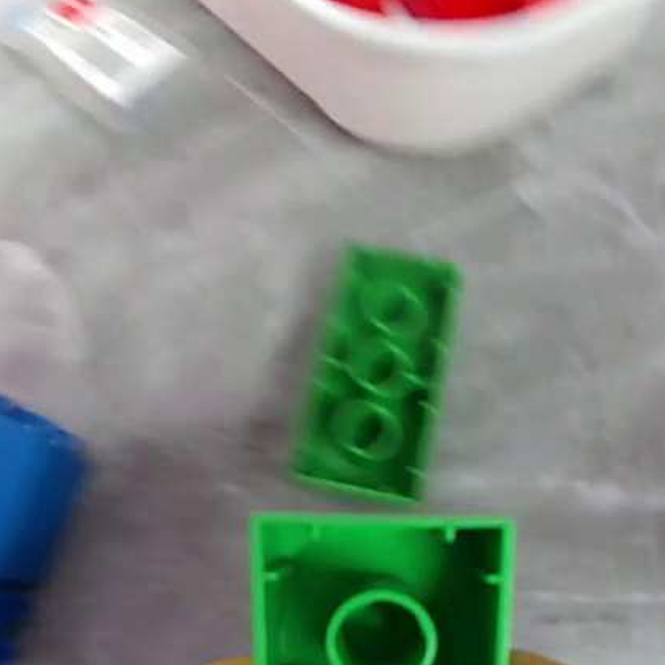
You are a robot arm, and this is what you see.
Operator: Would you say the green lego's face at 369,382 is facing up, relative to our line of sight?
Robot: yep
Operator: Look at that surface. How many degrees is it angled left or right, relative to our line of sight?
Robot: left by 1 deg
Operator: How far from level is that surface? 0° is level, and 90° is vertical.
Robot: 3 deg
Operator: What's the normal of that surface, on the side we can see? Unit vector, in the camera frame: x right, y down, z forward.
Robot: [-0.07, -0.33, -0.94]
